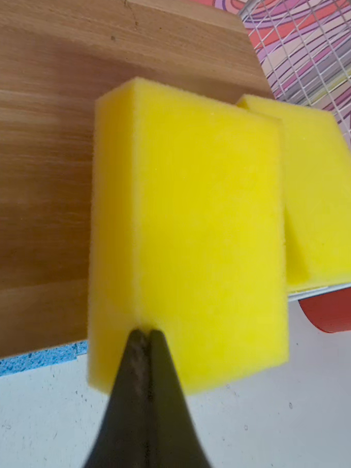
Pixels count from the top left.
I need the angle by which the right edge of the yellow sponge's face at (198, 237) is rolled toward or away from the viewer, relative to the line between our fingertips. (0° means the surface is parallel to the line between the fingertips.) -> 32 deg away from the viewer
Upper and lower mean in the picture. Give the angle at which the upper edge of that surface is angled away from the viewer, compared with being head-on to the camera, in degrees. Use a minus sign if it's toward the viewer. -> -3
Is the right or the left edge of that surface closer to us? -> The left edge
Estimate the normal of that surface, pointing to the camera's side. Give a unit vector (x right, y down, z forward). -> x=0.61, y=0.03, z=-0.79
